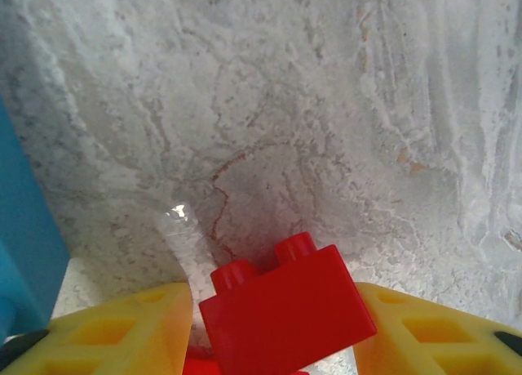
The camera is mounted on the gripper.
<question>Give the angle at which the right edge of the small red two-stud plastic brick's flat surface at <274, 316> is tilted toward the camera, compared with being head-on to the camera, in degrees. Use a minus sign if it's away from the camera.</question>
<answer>2</answer>
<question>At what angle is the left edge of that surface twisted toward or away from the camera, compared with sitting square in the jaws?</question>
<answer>Away from the camera by 3°.</answer>
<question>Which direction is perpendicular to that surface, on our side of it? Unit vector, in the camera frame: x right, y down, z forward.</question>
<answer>(-0.07, -0.32, -0.94)</answer>
